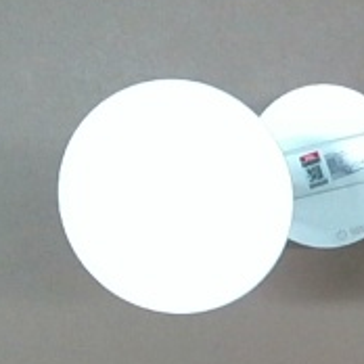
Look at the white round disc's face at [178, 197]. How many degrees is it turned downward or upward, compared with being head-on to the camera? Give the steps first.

Normal (right, down, forward): x=-0.17, y=0.02, z=-0.98
Result: Down by 2°

